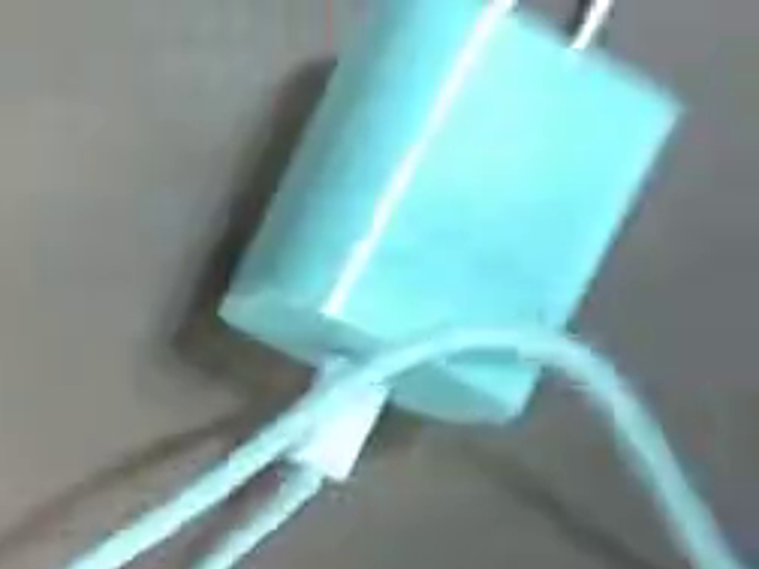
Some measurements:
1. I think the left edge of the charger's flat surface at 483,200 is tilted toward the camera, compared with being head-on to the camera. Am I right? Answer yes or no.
Yes
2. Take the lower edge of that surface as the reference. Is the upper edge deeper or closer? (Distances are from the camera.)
Deeper
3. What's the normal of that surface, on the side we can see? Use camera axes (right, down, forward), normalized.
x=0.54, y=-0.10, z=-0.83
